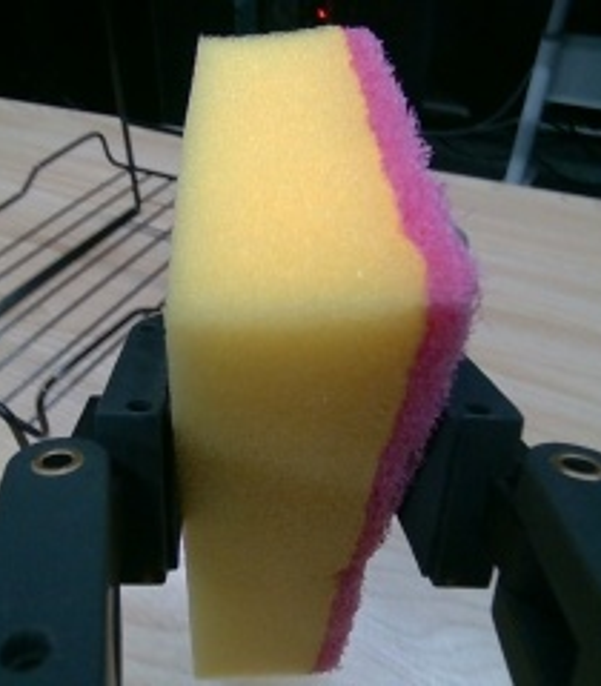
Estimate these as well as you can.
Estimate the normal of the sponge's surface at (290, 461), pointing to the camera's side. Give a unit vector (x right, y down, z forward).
[0.06, 0.62, -0.78]
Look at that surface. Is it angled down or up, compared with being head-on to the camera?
down
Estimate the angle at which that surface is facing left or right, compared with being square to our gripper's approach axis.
2 deg left
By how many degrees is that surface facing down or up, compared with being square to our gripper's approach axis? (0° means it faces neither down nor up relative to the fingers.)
21 deg down
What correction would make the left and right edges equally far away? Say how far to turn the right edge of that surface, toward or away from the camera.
turn it 4 deg toward the camera
